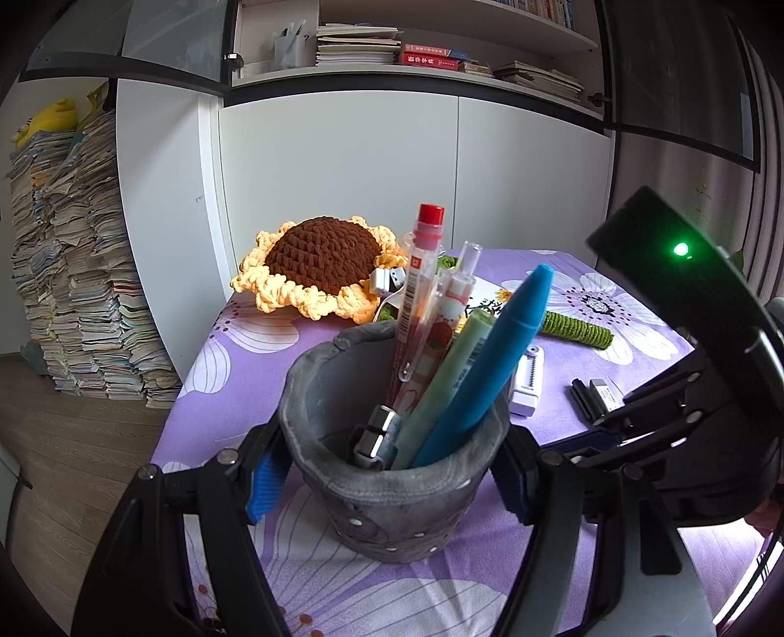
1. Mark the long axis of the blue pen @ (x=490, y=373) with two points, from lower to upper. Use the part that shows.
(x=420, y=474) and (x=549, y=267)
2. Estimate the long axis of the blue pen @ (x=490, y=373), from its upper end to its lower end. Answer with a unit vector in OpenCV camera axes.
[-0.35, 0.85, 0.40]
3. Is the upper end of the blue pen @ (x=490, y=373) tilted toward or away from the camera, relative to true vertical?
away from the camera
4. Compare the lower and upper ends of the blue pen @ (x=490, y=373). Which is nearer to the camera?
the upper end
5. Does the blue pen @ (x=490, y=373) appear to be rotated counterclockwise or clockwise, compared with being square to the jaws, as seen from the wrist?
clockwise
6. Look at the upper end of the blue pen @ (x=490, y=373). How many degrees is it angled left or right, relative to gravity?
right by 16 degrees
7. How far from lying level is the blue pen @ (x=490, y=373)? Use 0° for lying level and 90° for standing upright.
69 degrees
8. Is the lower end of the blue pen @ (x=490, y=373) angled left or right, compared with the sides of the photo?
left
